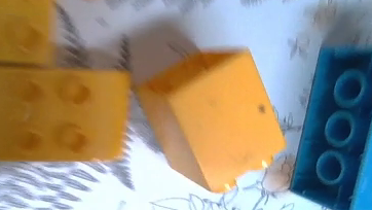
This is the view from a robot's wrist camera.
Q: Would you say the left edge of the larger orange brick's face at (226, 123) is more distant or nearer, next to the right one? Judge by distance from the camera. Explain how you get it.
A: Normal (right, down, forward): [0.45, 0.12, -0.88]
Result: Nearer
